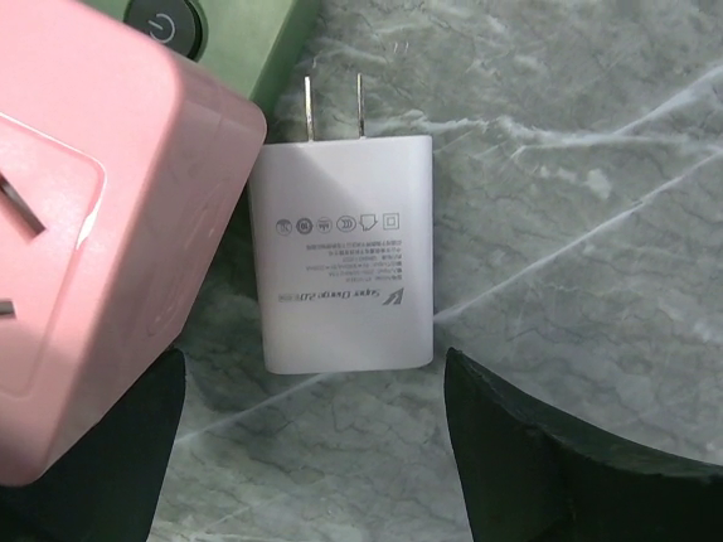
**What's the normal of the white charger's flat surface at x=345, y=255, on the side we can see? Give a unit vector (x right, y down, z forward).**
x=0.05, y=0.21, z=-0.98

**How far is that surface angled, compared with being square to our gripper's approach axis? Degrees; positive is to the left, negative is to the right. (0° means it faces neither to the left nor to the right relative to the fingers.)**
0

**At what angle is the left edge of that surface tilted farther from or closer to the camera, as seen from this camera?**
closer by 1°

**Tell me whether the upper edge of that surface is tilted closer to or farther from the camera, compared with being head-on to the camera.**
closer

